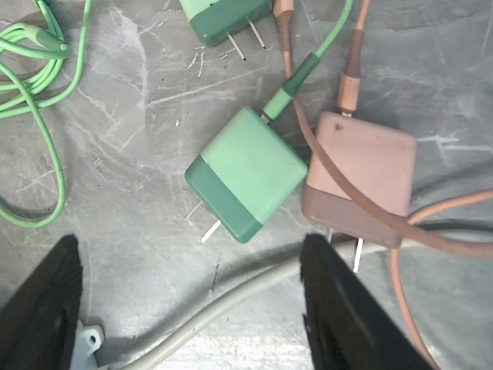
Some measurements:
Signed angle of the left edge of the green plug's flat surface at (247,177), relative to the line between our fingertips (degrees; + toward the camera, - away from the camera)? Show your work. Normal (right, down, forward): [-0.10, 0.17, -0.98]
Line between the fingertips: [0.99, -0.03, 0.15]
Result: -14
